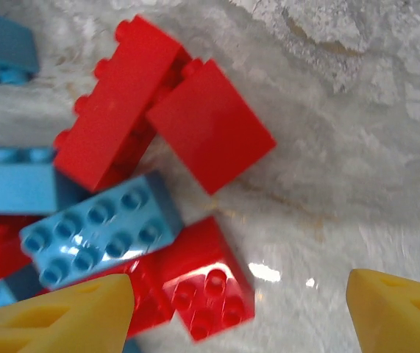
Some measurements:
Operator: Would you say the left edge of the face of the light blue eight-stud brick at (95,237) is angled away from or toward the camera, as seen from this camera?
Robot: away from the camera
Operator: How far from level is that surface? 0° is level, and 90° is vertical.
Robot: 1°
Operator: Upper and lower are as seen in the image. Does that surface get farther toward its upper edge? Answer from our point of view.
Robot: no
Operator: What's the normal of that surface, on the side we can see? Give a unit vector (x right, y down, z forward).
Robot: [-0.13, 0.15, -0.98]
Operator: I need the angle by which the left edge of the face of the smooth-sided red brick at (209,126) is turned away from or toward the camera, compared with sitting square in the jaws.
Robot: 3° away from the camera
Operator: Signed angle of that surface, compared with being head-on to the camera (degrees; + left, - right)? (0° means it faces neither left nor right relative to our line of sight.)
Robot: 8
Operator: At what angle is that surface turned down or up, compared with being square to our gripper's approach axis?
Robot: 15° up
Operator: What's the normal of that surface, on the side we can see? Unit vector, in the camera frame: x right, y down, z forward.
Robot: [-0.14, 0.17, -0.98]
